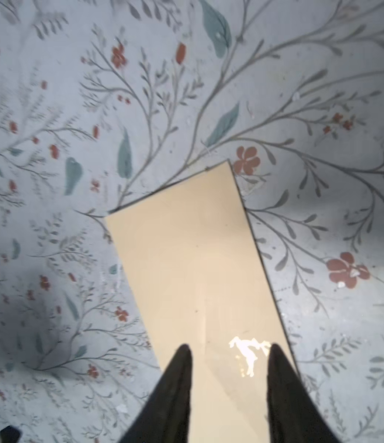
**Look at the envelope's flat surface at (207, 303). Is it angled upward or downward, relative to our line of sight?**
Down.

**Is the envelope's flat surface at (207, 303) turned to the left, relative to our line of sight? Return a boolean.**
True

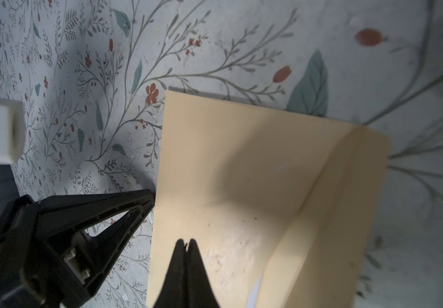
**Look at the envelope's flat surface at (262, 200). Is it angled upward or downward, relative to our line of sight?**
Down.

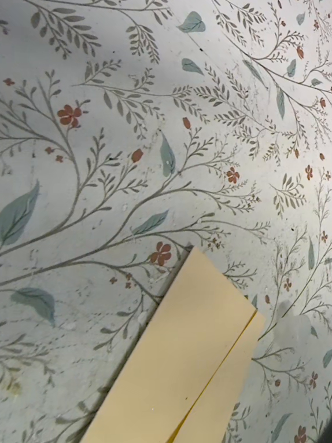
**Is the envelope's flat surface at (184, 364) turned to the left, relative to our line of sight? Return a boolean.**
False

